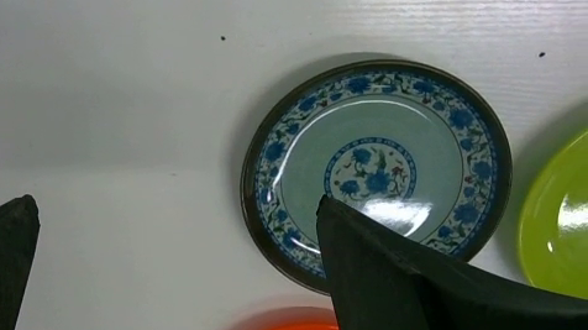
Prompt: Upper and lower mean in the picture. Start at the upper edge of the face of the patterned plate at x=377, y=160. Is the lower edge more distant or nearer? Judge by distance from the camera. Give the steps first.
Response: Normal (right, down, forward): x=0.08, y=0.38, z=-0.92
Result: More distant

